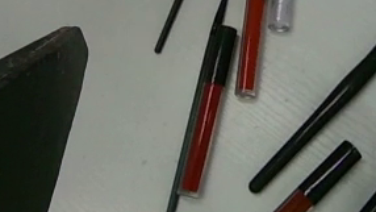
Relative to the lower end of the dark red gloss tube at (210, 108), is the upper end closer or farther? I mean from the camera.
farther
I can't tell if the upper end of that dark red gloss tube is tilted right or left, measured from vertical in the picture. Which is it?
right
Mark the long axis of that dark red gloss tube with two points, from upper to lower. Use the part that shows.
(231, 27) and (187, 196)
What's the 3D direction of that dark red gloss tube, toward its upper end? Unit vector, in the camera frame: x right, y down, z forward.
(0.26, -0.96, 0.13)
